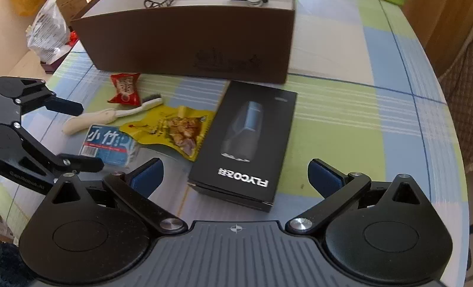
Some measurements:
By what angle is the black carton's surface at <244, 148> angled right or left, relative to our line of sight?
2 deg left
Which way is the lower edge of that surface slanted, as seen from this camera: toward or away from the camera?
toward
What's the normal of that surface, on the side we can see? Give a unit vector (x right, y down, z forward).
x=-0.07, y=-0.48, z=-0.88
